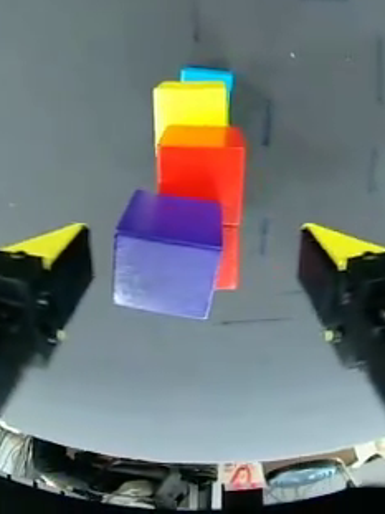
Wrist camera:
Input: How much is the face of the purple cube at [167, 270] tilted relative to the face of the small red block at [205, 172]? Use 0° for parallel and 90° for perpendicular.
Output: 1 degree.
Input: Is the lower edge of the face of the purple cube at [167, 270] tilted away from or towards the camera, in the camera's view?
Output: Away.
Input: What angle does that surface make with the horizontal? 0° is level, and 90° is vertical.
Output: 2 degrees.
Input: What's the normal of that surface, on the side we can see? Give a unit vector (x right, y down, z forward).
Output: x=-0.05, y=0.58, z=-0.81
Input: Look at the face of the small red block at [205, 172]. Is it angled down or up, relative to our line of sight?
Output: Down.
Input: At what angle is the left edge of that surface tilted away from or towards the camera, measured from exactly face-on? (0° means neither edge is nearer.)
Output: 2 degrees away.
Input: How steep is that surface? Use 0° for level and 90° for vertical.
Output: 1 degree.
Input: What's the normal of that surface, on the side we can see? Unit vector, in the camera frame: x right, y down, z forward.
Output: x=-0.07, y=0.58, z=-0.81
